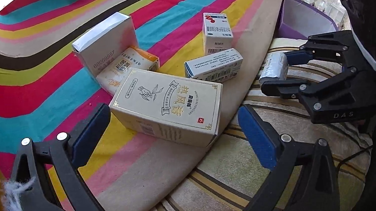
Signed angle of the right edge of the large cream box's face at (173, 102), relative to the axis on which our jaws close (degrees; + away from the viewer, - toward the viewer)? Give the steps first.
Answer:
Normal (right, down, forward): (0.02, -0.44, -0.90)
Line between the fingertips: (0.99, -0.01, 0.11)
Result: -4
